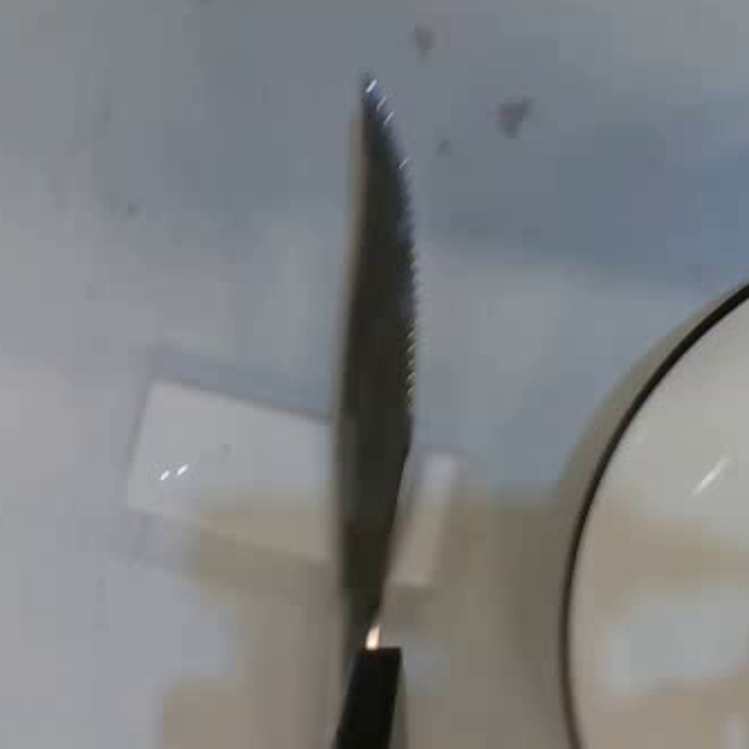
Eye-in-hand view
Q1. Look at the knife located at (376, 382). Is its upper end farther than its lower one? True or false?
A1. true

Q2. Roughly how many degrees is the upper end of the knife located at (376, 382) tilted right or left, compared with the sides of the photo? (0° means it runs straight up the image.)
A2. right by 3 degrees

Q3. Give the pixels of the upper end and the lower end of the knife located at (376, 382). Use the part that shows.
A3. (392, 78) and (359, 678)

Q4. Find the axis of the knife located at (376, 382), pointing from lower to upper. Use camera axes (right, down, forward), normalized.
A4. [0.06, -0.97, 0.24]

